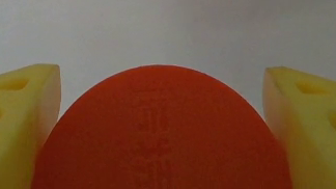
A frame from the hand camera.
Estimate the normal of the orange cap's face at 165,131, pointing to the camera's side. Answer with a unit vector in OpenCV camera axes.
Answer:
x=-0.03, y=-0.40, z=-0.92
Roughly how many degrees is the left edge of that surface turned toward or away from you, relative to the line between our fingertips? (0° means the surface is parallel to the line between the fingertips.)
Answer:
away from me by 3 degrees
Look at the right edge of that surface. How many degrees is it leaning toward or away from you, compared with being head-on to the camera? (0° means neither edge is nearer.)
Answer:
toward me by 2 degrees
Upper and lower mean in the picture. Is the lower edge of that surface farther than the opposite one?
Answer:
nope
